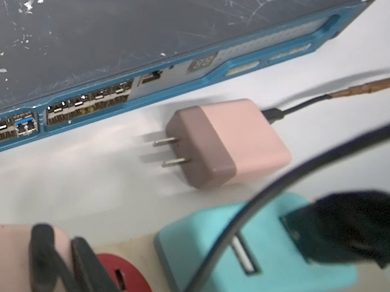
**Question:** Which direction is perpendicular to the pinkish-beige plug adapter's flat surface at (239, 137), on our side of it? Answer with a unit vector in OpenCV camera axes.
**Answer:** (0.39, -0.43, -0.81)

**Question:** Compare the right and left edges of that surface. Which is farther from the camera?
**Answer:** Right

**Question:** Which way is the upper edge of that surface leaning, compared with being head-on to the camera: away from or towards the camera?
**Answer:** Away

